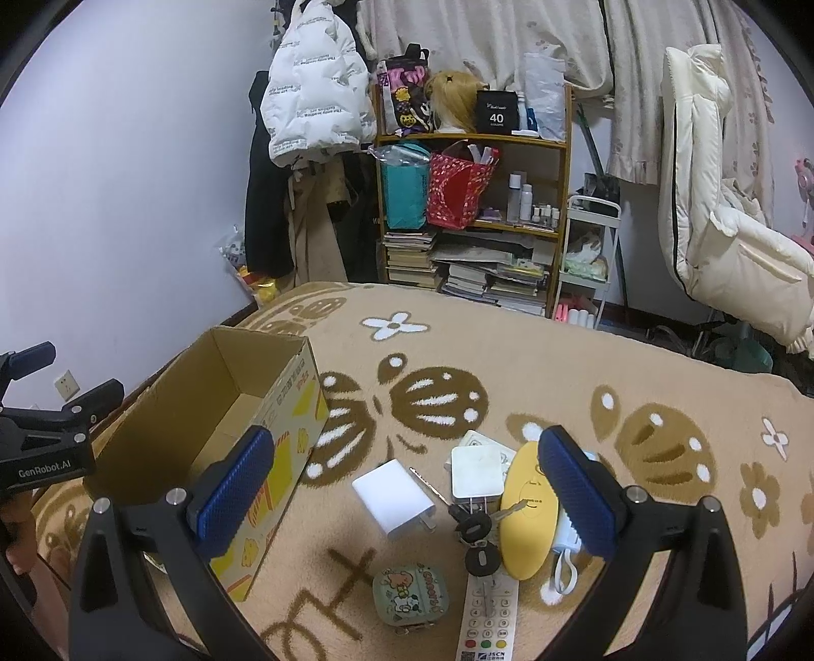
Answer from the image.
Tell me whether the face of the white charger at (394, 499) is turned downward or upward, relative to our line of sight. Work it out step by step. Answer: Normal (right, down, forward): [-0.03, -0.83, -0.56]
Result: upward
